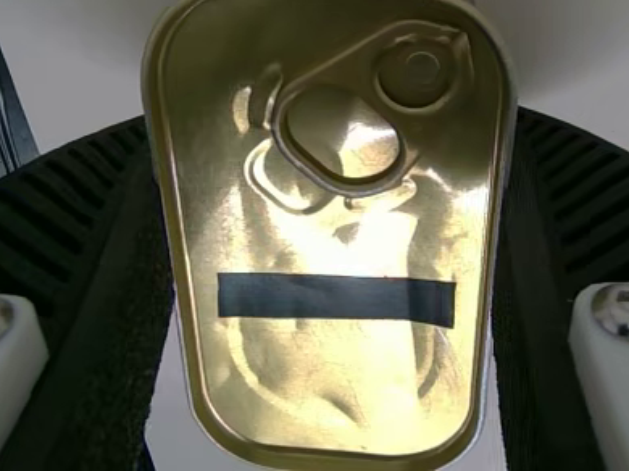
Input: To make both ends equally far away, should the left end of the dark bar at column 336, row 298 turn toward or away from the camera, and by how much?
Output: Turn it 8 degrees toward the camera.
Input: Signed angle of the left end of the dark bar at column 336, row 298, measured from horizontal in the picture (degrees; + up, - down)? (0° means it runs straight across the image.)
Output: 2
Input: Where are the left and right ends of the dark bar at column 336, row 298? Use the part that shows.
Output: column 216, row 293 and column 453, row 302
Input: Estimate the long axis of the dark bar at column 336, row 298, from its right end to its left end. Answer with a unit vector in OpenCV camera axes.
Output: [-0.98, -0.04, 0.17]
